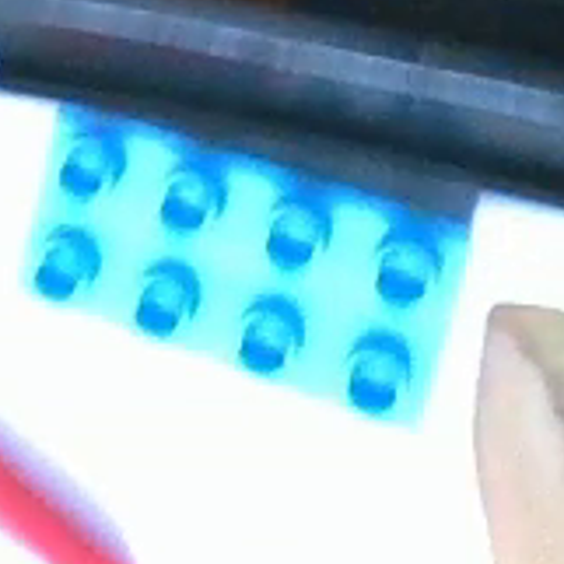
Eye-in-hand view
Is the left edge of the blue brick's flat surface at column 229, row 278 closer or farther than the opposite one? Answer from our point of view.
Farther
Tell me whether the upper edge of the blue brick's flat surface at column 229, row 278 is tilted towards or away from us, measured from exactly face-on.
Towards us
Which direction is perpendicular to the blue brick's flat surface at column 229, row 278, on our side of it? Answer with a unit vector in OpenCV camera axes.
x=-0.16, y=0.25, z=-0.96
